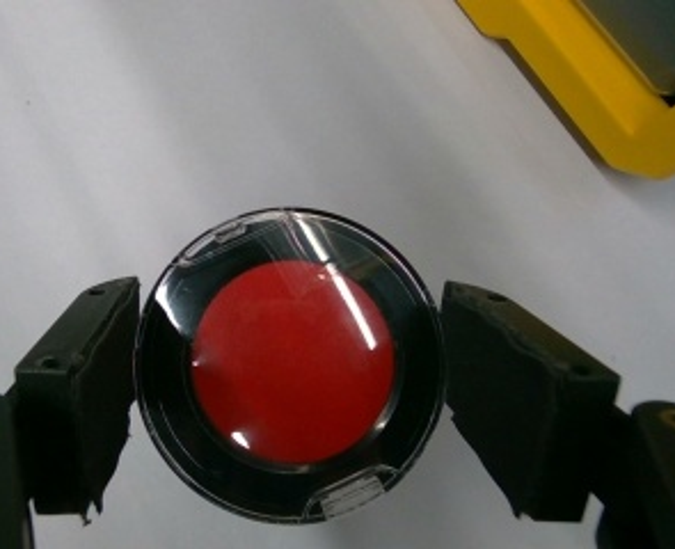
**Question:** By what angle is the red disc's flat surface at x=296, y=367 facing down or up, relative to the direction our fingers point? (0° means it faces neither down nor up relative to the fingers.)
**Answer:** Up by 22 deg.

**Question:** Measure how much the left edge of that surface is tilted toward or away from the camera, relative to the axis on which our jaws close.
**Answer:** Away from the camera by 3 deg.

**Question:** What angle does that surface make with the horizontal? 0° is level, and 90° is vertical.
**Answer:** 8 deg.

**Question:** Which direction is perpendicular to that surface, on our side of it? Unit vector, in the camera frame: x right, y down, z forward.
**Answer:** (0.15, -0.08, -0.99)

